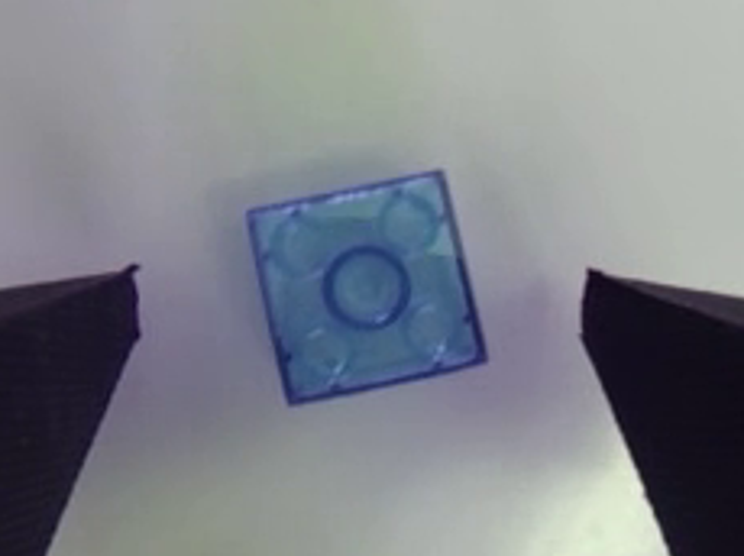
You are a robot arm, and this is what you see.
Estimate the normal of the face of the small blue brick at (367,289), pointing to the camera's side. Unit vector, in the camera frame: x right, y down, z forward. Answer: (0.02, 0.00, -1.00)
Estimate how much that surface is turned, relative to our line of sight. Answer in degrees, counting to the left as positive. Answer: -1
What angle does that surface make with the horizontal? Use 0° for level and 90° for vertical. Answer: 0°
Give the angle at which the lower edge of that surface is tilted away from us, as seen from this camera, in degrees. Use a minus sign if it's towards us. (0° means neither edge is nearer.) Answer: 1
